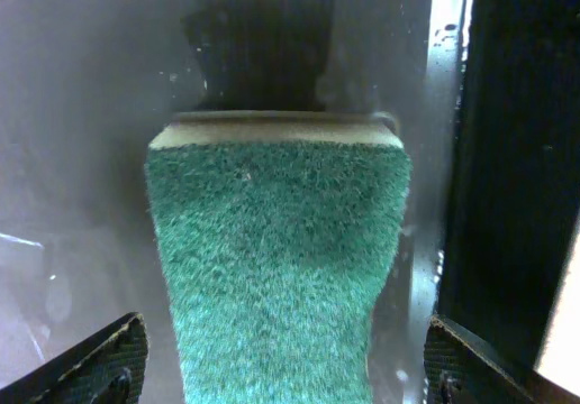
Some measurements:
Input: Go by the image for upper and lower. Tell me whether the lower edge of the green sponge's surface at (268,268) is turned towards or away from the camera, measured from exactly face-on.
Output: Away.
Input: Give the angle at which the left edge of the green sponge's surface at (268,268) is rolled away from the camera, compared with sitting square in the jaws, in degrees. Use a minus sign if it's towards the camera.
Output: -3
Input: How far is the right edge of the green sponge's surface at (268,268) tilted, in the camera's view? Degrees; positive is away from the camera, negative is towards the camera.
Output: 1
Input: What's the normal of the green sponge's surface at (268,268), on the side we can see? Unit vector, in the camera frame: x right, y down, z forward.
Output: (0.06, 0.41, -0.91)
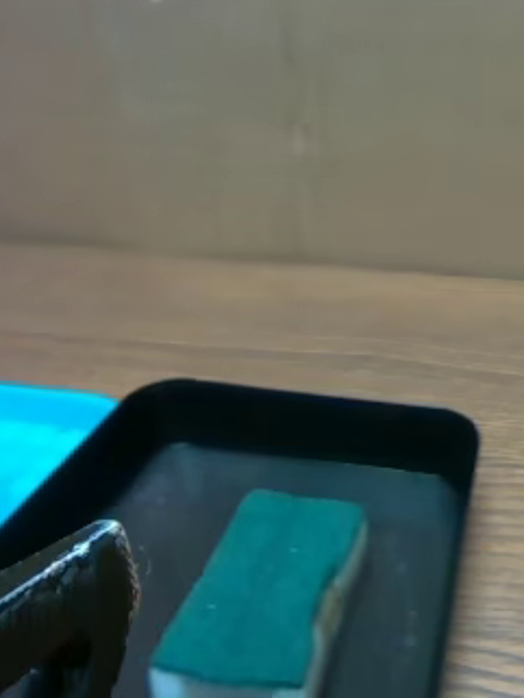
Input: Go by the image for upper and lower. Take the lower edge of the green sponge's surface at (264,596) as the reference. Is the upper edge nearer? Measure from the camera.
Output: No.
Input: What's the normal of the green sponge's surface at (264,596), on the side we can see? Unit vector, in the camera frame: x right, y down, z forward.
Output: (-0.05, -0.87, -0.49)
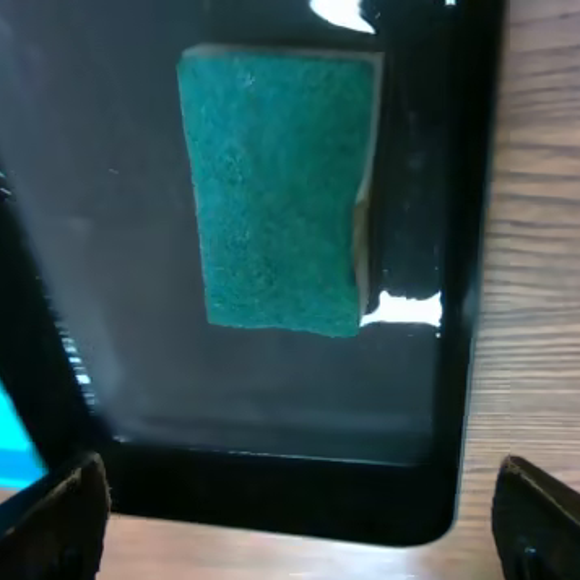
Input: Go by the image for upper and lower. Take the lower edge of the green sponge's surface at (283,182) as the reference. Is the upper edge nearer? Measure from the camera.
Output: Yes.
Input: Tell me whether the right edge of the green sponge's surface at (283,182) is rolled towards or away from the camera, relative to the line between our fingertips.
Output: Towards.
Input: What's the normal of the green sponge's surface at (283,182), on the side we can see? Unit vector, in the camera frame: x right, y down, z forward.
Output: (-0.19, 0.55, -0.81)
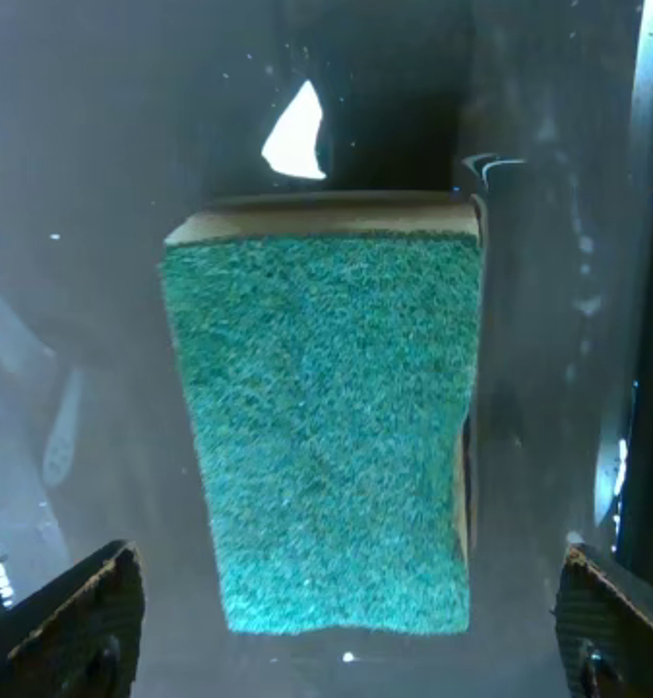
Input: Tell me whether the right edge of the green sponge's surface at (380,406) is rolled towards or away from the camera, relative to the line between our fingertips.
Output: Towards.
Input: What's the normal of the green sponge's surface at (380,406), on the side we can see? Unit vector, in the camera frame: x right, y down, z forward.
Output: (-0.18, 0.42, -0.89)
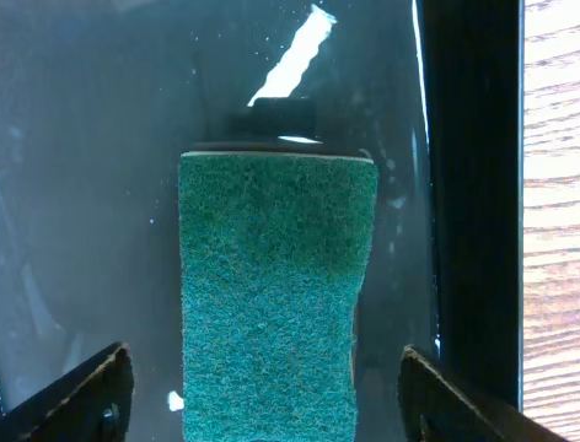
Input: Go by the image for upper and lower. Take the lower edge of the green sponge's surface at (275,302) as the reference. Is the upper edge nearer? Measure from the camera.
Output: Yes.
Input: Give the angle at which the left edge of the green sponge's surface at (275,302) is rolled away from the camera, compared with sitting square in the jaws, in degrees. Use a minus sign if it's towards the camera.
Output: 0
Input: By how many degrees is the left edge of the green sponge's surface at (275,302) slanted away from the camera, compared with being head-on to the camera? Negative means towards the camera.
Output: -1
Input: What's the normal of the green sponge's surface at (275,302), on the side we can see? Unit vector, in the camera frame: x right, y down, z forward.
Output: (0.05, 0.21, -0.98)
